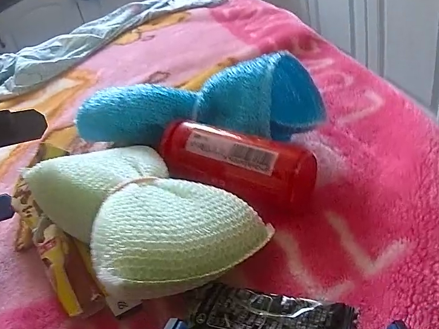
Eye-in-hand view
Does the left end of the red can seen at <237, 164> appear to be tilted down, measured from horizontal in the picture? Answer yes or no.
no

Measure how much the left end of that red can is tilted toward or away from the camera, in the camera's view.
32° away from the camera

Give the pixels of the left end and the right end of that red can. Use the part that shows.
<161, 141> and <313, 189>

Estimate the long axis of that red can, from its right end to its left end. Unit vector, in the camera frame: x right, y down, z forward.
[-0.79, -0.26, 0.55]

